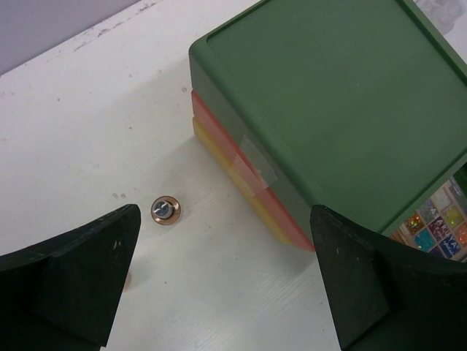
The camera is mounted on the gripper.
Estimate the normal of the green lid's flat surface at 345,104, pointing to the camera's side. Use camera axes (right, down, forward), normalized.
x=0.13, y=-0.16, z=-0.98
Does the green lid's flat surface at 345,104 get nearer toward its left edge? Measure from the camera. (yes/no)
yes
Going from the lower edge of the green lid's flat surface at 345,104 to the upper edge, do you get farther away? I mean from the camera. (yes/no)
yes
